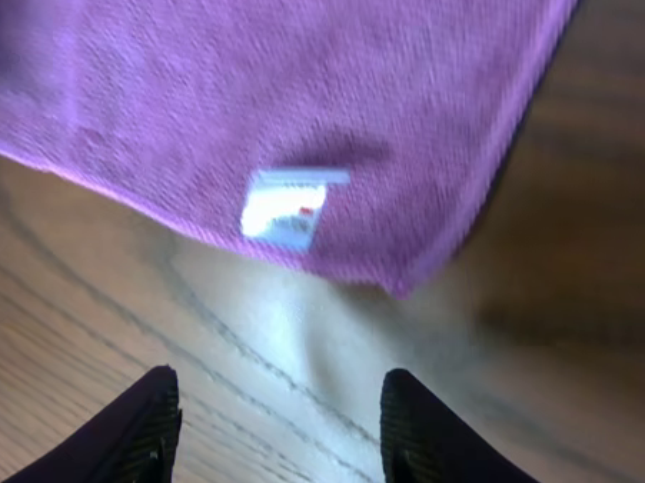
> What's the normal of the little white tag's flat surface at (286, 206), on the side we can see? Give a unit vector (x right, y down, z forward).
x=-0.18, y=0.06, z=-0.98
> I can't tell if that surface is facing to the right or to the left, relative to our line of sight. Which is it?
To the left
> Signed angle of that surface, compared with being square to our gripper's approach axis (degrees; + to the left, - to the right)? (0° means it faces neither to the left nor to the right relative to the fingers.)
16
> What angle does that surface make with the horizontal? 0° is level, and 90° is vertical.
11°
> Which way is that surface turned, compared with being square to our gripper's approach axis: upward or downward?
Upward
